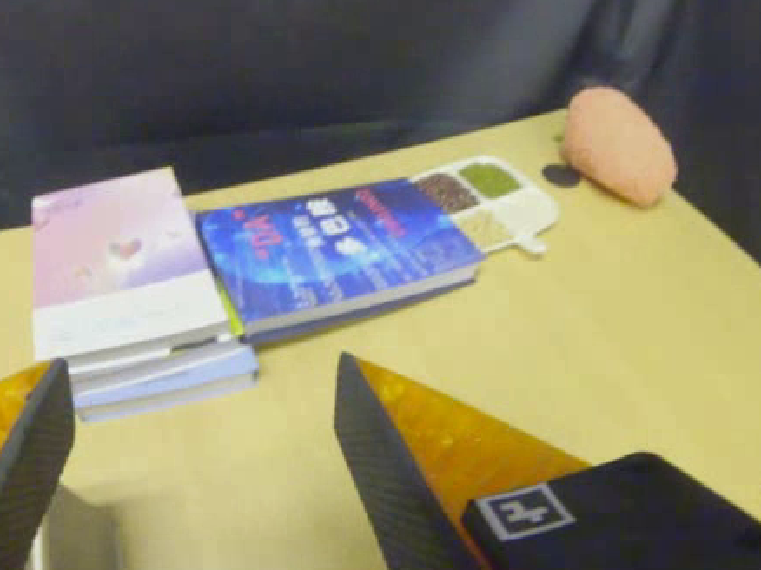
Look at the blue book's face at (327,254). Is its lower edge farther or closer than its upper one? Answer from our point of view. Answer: Closer.
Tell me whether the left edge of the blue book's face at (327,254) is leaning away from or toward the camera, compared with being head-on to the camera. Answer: Toward the camera.
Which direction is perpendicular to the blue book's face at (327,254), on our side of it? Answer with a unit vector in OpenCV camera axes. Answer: x=0.18, y=-0.70, z=-0.69
